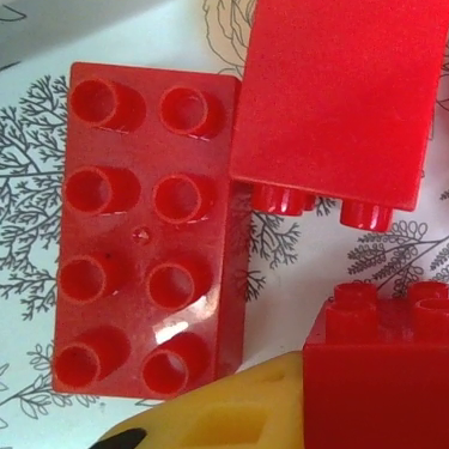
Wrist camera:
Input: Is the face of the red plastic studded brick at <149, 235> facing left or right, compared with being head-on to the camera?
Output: left
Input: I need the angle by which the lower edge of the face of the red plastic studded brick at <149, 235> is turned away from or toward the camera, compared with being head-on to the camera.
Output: 7 deg away from the camera
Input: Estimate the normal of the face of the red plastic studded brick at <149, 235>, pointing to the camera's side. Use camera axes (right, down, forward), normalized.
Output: x=-0.29, y=0.09, z=-0.95
